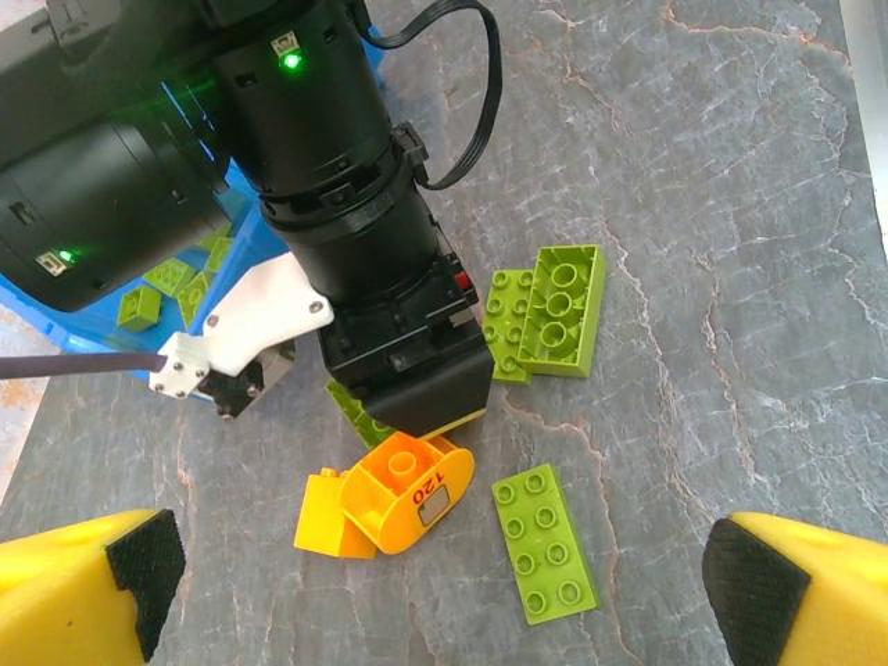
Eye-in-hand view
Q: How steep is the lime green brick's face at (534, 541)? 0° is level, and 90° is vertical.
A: 0 degrees
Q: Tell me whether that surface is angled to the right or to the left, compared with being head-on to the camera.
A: left
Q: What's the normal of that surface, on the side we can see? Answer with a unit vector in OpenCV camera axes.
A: [-0.49, -0.36, -0.79]
